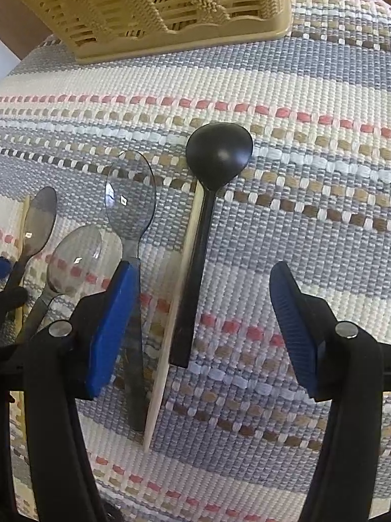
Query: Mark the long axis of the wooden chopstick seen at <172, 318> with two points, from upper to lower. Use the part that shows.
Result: <202, 182> and <145, 451>
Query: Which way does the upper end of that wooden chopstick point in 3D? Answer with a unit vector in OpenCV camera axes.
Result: [0.21, -0.98, 0.04]
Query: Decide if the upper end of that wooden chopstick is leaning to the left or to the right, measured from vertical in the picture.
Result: Right
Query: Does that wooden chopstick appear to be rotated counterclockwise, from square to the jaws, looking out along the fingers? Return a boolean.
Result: False
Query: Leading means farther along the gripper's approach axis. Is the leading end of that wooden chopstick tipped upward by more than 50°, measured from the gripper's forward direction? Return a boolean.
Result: True
